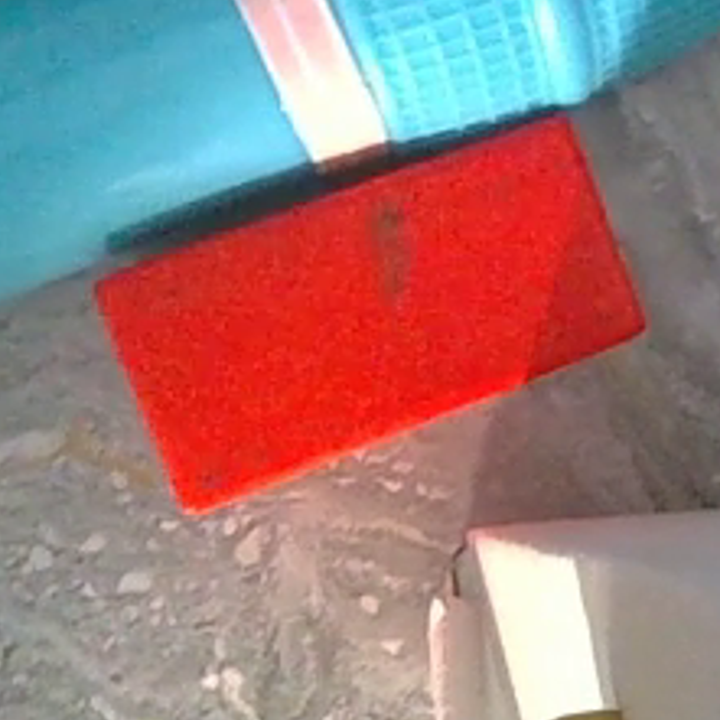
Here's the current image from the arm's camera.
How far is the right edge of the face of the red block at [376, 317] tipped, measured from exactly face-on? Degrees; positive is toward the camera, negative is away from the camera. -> -2
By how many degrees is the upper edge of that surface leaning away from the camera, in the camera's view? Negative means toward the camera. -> 0
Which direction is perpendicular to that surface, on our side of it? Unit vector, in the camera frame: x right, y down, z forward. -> (0.03, 0.03, -1.00)
